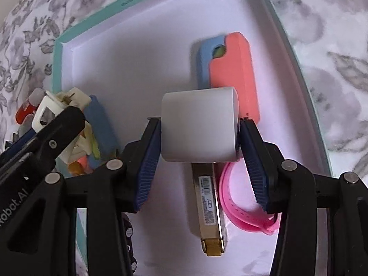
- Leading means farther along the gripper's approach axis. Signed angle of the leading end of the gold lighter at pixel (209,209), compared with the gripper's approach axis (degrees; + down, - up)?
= -58
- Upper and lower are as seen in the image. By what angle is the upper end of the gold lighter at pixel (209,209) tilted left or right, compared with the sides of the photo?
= Left by 9°.
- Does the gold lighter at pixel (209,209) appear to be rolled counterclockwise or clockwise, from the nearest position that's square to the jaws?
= Counterclockwise.
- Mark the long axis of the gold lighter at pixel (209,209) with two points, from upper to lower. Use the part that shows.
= (202,162) and (217,256)
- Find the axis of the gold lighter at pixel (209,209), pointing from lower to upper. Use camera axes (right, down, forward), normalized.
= (-0.13, -0.99, -0.01)
